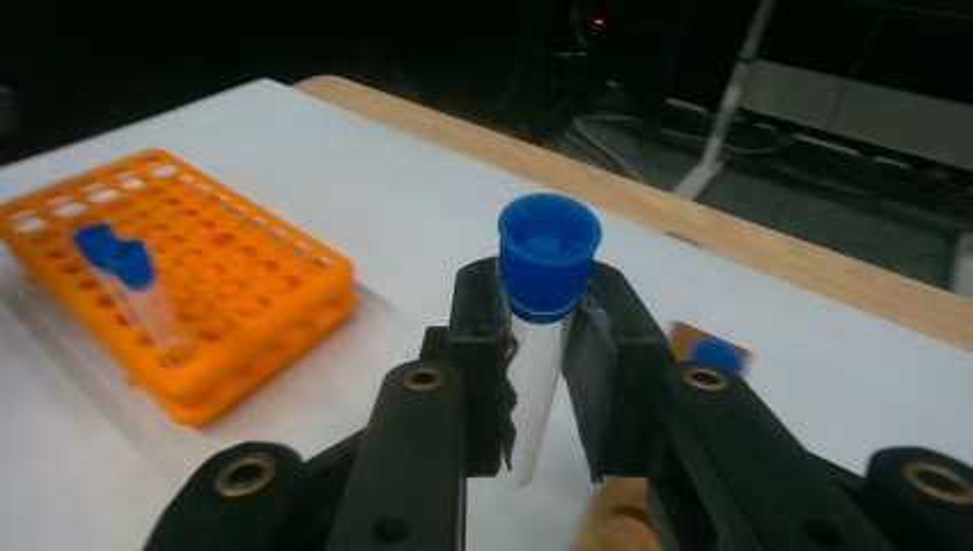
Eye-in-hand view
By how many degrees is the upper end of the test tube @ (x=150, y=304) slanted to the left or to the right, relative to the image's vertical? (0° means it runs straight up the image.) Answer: Left by 28°
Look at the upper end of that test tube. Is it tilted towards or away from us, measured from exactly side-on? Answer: Towards
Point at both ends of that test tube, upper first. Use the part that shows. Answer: (x=116, y=242) and (x=182, y=363)
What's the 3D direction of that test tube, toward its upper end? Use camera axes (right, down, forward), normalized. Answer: [0.13, -0.69, -0.71]
